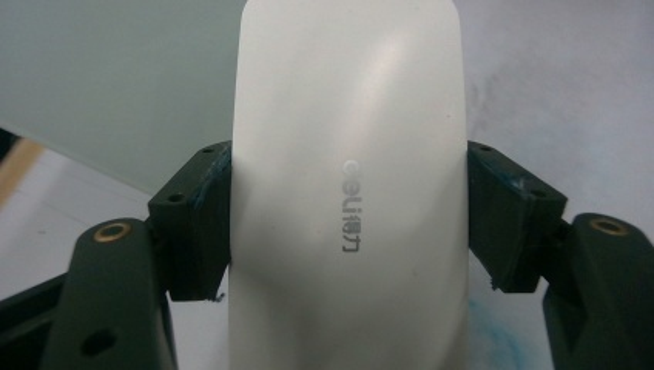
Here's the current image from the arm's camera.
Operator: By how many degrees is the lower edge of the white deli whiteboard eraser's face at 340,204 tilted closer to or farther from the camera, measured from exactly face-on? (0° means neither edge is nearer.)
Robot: 6° farther.
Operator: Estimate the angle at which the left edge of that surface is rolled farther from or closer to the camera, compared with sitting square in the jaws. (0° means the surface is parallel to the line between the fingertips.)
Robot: 1° closer.
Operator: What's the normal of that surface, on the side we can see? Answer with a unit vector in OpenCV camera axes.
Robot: [0.02, 0.04, -1.00]
